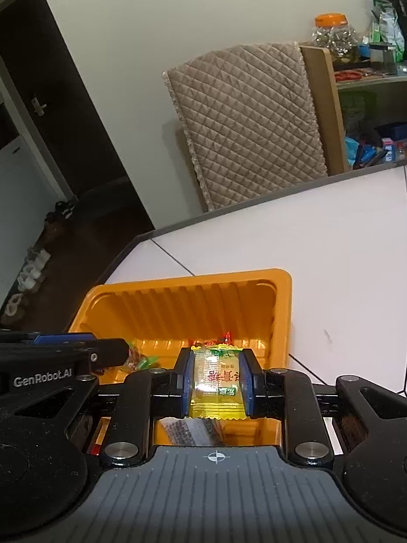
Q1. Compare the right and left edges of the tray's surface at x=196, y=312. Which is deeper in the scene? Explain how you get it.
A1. Normal (right, down, forward): (-0.28, 0.49, -0.83)
Result: The left edge.

